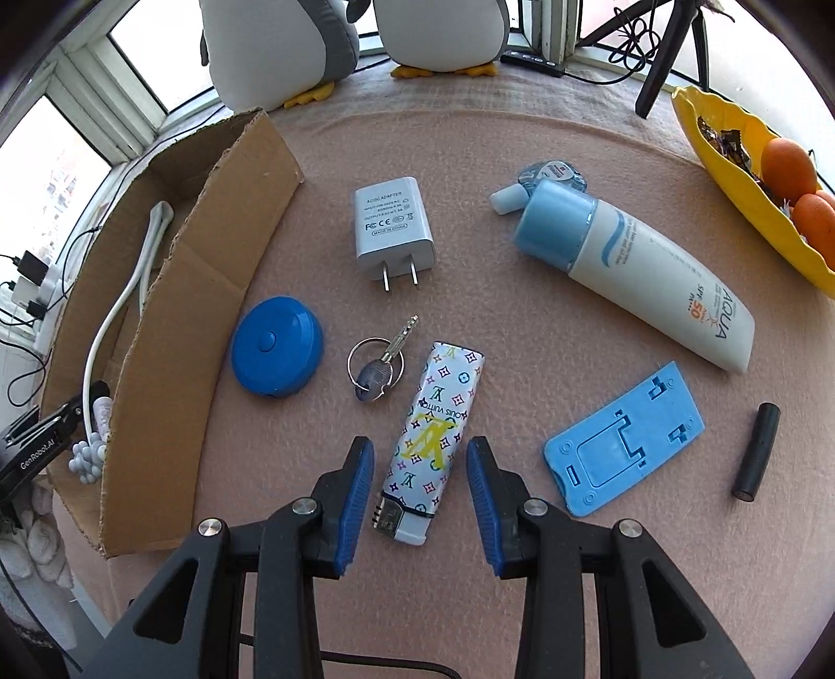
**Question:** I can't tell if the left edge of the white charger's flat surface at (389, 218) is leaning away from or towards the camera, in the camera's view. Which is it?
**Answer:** away from the camera

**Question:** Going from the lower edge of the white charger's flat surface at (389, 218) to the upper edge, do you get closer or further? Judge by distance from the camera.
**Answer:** further

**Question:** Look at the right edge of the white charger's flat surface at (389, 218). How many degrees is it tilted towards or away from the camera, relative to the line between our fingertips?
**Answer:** 9° towards the camera

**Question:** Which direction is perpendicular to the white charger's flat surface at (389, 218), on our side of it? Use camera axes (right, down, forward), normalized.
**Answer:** x=-0.16, y=-0.36, z=-0.92

